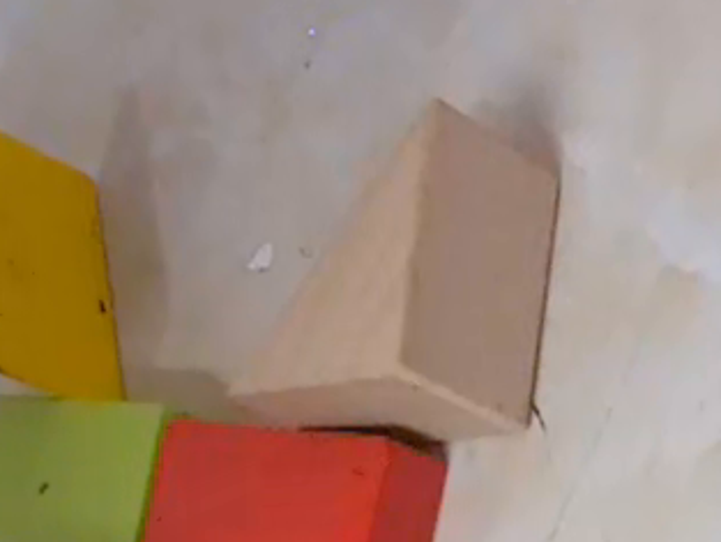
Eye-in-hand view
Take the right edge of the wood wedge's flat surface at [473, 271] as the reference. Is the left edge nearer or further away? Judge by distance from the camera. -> nearer
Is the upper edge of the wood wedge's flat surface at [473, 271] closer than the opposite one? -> no
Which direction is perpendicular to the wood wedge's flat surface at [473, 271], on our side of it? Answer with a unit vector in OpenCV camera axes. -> [0.65, -0.20, -0.73]
